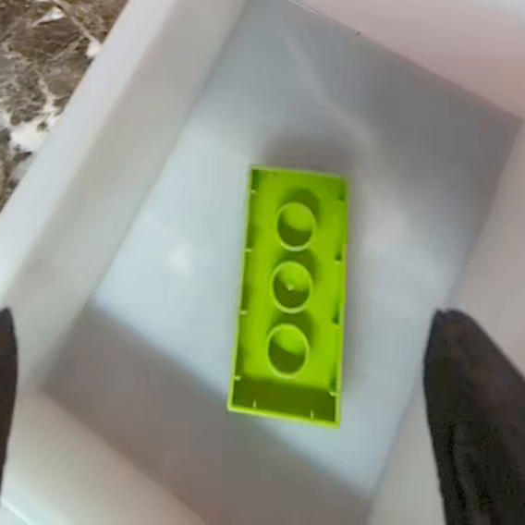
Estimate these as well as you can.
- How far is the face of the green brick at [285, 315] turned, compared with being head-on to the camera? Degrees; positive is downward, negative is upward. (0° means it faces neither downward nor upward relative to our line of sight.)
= 7
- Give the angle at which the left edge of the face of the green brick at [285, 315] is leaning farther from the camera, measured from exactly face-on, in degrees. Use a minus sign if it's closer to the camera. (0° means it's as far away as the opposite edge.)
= 3
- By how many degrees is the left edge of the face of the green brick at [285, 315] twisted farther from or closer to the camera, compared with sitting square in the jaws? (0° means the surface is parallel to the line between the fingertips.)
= farther from the camera by 9°
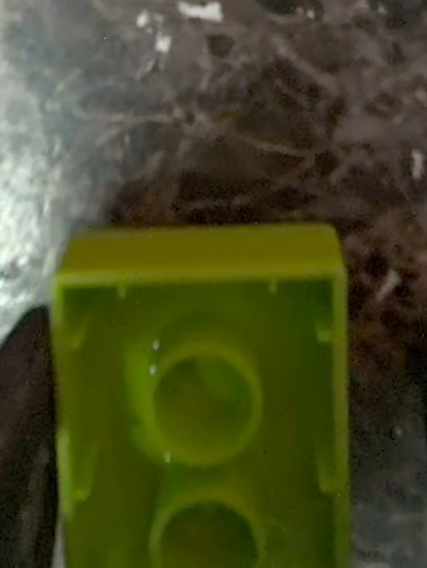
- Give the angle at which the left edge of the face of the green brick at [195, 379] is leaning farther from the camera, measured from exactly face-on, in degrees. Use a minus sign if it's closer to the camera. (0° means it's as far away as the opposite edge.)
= 4
